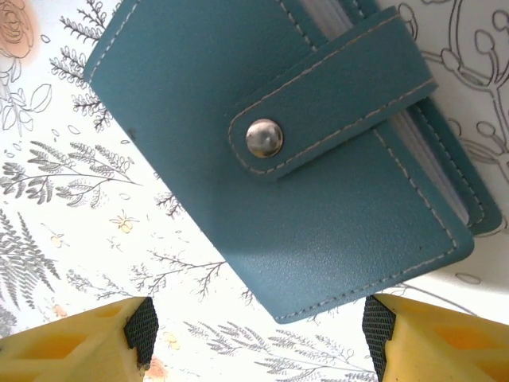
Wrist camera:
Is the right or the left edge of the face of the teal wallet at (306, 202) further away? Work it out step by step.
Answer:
Normal (right, down, forward): (-0.37, 0.38, -0.85)
Result: left
